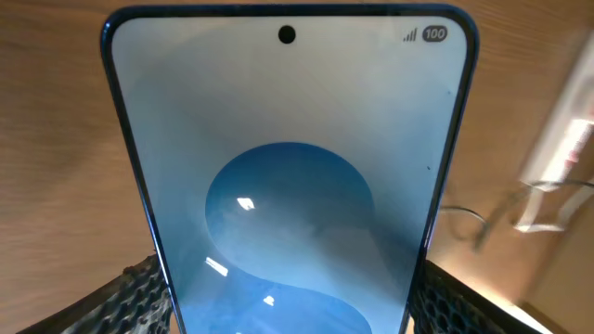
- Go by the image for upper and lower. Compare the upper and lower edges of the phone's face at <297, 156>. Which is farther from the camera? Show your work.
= Normal (right, down, forward): (-0.01, 0.41, -0.91)
Result: lower
